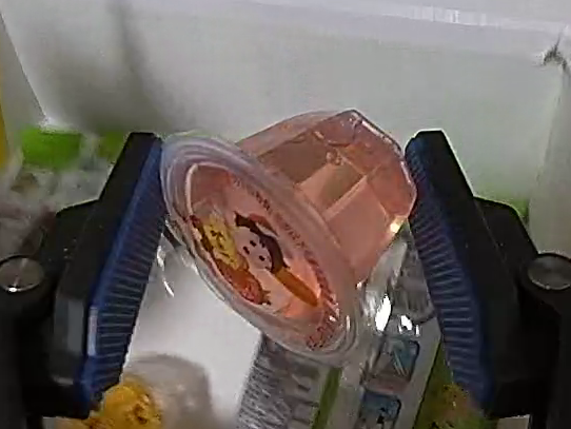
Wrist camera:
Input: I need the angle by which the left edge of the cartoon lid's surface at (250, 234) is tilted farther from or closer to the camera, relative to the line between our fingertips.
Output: 32° farther
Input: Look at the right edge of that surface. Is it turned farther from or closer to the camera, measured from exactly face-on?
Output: closer
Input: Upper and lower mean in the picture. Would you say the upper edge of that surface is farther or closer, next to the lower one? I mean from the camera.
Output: closer
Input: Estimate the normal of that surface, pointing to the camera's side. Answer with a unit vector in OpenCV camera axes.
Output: x=-0.52, y=0.41, z=-0.75
